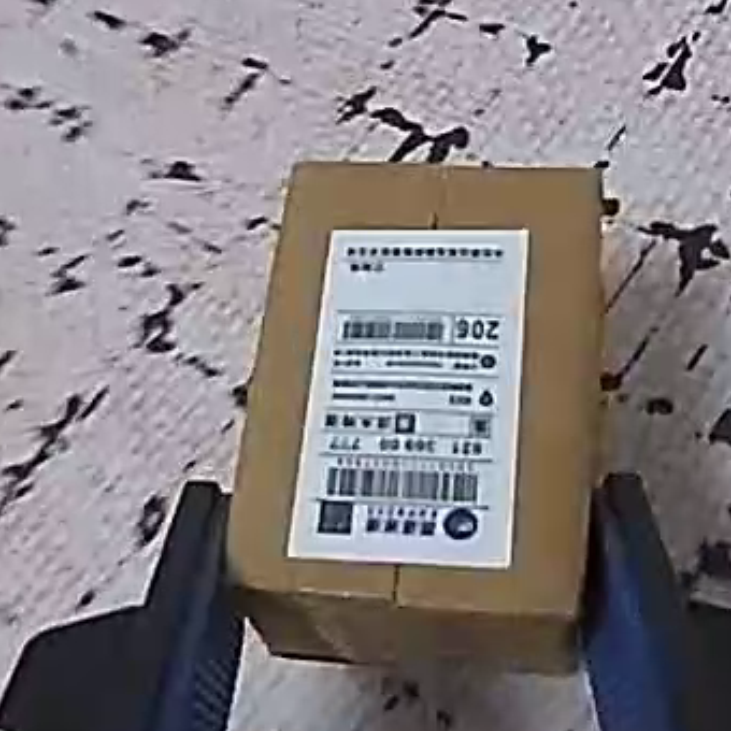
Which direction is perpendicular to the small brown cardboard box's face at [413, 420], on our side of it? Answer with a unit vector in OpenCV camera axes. [-0.19, -0.45, -0.87]
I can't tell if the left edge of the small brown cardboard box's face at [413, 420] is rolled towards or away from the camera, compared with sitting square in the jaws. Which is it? Away
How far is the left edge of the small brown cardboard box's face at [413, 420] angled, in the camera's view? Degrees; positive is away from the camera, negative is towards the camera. 10
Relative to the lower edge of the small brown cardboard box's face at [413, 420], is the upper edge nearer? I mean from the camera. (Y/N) N
